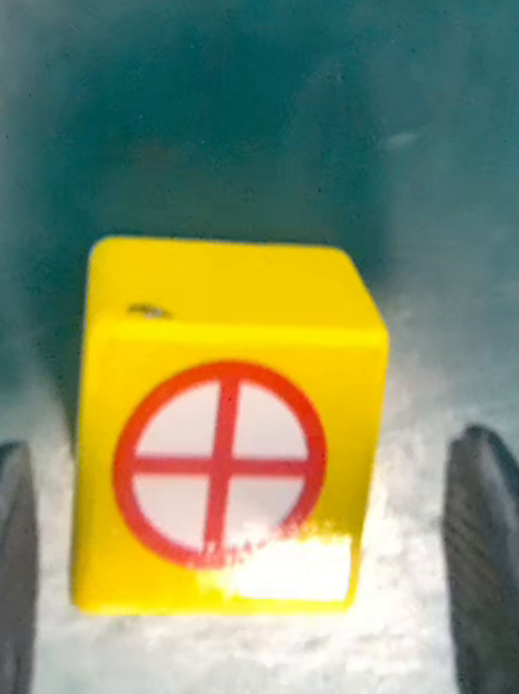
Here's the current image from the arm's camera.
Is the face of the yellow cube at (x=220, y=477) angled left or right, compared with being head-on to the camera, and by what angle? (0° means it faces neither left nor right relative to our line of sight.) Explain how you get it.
Normal (right, down, forward): (0.15, 0.49, -0.86)
Result: 8 degrees right
